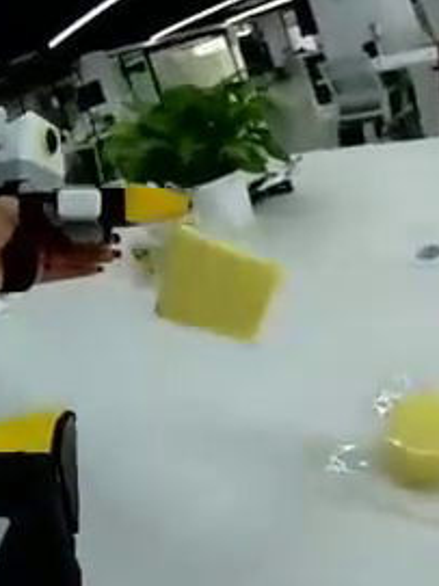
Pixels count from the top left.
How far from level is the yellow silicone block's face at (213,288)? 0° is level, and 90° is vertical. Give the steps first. Normal (right, down, forward): (0.04, 0.31, -0.95)
Up: (-0.34, -0.83, -0.44)
Result: 82 deg
